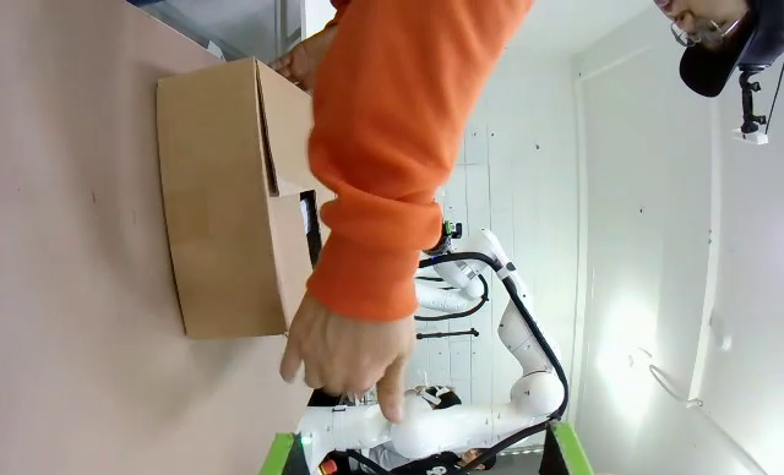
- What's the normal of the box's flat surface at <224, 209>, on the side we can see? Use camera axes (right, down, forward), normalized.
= x=-0.08, y=0.15, z=-0.98
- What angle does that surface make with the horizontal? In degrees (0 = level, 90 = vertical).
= 87 deg
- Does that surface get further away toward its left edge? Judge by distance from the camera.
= yes
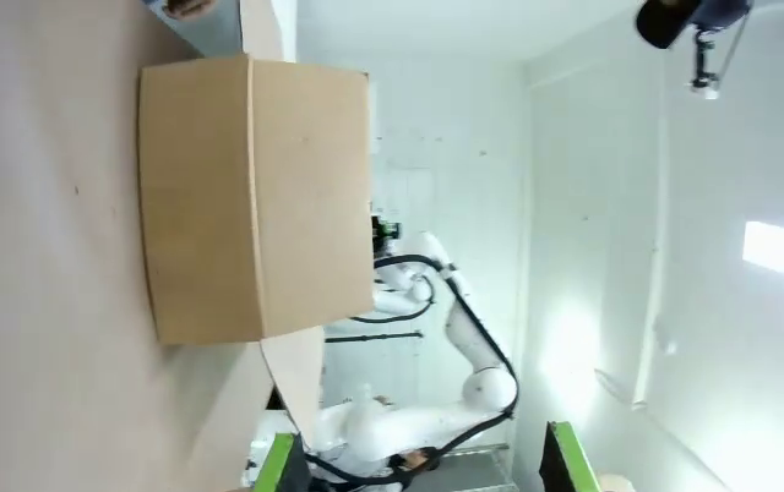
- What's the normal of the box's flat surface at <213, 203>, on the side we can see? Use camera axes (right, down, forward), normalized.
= x=0.06, y=0.17, z=-0.98
